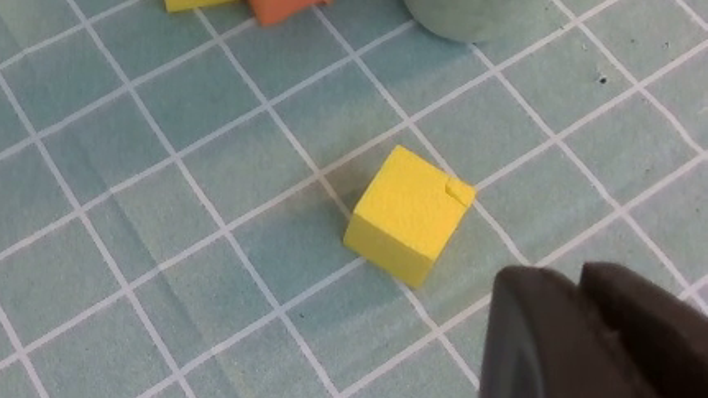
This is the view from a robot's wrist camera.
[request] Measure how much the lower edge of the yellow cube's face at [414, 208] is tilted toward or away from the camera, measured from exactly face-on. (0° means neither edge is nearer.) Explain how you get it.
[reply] Normal (right, down, forward): x=0.12, y=-0.38, z=-0.92
Result: Toward the camera by 23°
